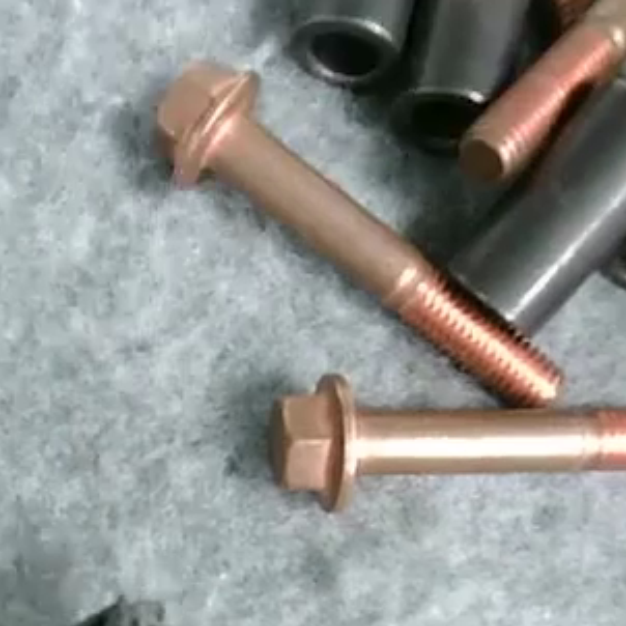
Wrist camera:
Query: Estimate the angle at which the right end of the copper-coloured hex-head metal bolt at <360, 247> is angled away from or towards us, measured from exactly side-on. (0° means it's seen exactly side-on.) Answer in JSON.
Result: {"direction": "towards", "degrees": 2}
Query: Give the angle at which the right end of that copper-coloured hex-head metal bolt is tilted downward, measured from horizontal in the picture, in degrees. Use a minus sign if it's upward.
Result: 39
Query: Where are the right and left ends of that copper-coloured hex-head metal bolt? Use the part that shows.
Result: <551, 401> and <167, 91>
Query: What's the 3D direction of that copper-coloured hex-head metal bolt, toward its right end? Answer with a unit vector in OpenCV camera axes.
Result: x=0.78, y=0.63, z=-0.03
